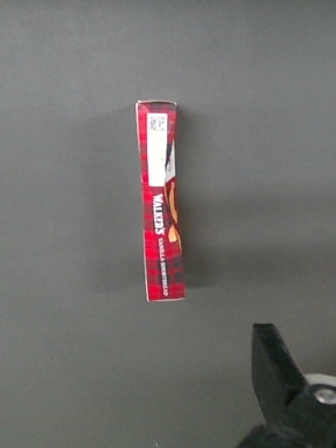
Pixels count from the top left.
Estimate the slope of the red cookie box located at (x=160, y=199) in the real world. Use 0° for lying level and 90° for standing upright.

11 degrees.

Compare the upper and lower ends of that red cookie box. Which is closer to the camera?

Upper.

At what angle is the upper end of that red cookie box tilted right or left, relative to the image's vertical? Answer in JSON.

{"direction": "left", "degrees": 2}

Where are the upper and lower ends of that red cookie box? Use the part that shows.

(x=156, y=100) and (x=164, y=300)

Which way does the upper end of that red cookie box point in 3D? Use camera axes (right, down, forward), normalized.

x=-0.03, y=-0.91, z=-0.42

